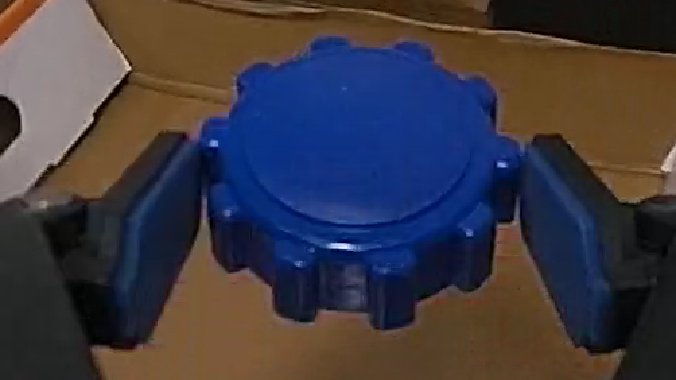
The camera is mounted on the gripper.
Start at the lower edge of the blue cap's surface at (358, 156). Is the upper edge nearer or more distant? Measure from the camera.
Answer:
More distant
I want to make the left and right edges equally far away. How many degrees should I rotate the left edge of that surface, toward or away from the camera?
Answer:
0°
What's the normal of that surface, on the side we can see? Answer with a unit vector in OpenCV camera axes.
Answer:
(-0.01, -0.63, -0.78)
